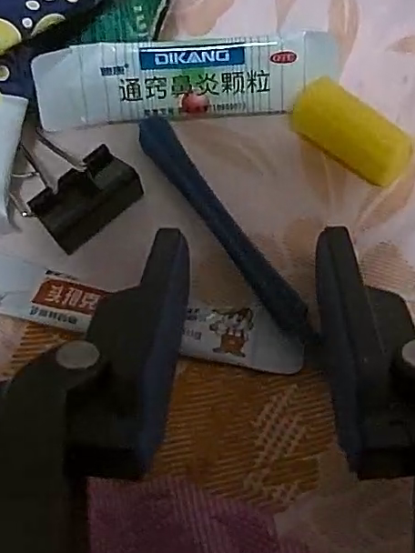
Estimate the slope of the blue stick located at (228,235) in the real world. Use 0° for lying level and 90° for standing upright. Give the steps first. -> Ends: upper (143,121); lower (317,345)
Axis, lower to upper (right, down, forward): (-0.52, -0.74, 0.42)
Up: (-0.14, -0.39, -0.91)
Result: 1°
